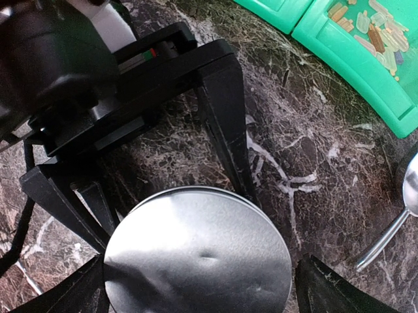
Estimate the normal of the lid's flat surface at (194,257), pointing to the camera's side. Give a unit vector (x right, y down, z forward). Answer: [-0.01, -0.13, -0.99]
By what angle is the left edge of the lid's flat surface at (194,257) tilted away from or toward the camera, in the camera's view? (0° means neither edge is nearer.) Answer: Away by 5°.
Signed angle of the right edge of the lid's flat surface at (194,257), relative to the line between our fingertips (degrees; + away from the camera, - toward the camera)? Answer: -2
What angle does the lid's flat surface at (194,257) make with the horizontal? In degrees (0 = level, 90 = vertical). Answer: 2°.
